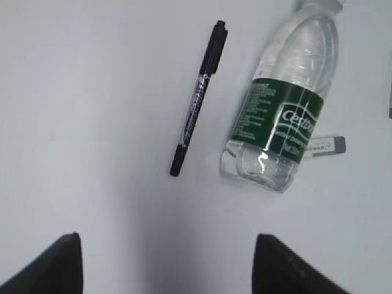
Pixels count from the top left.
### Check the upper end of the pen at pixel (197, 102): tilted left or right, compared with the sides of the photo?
right

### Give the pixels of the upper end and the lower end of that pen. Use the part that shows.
(223, 21) and (173, 176)

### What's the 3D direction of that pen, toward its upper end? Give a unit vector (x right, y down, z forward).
x=0.31, y=-0.95, z=0.01

